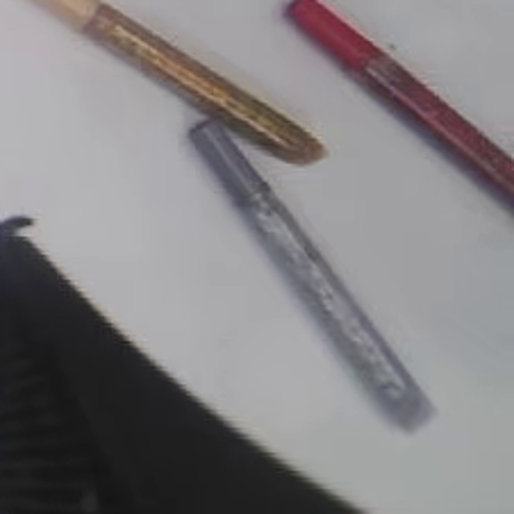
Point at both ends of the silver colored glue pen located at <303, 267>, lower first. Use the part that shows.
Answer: <416, 426> and <200, 124>
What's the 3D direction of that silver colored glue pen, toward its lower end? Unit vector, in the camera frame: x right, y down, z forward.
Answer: x=0.52, y=0.81, z=0.26
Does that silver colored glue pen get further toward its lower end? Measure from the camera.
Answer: Yep
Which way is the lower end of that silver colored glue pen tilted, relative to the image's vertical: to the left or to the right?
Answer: Right
